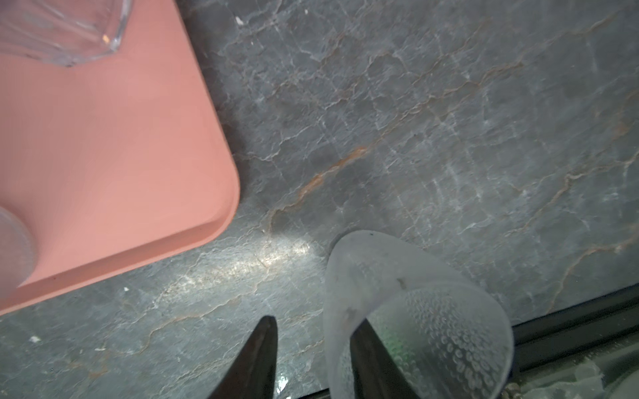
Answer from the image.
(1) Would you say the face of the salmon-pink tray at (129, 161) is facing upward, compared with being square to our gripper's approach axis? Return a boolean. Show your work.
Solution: Normal (right, down, forward): x=0.11, y=0.24, z=-0.97
Fingers: x=-0.04, y=-0.46, z=0.89
Result: true
